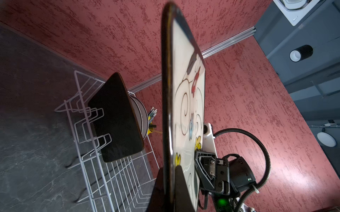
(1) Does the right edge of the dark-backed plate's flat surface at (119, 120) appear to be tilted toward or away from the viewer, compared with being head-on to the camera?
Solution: toward
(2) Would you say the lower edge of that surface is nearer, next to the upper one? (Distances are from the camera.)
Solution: no
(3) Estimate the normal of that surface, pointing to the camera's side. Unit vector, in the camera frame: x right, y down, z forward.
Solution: [-0.54, 0.14, -0.83]
